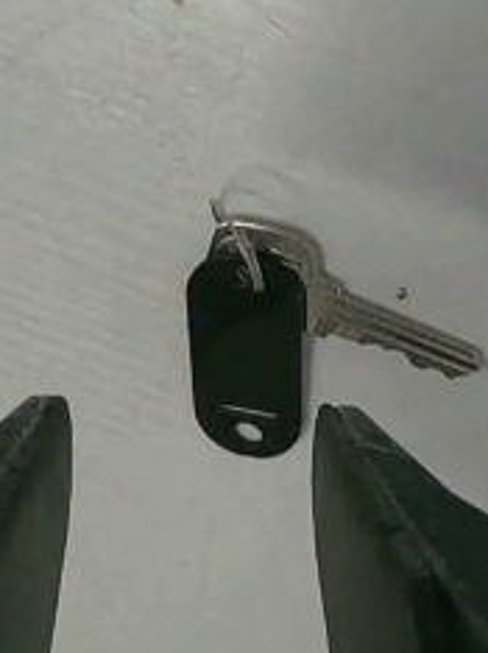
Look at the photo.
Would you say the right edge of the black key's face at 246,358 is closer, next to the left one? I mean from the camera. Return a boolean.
True
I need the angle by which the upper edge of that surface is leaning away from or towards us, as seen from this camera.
38 degrees towards
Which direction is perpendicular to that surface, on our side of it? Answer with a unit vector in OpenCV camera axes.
x=-0.29, y=0.56, z=-0.77
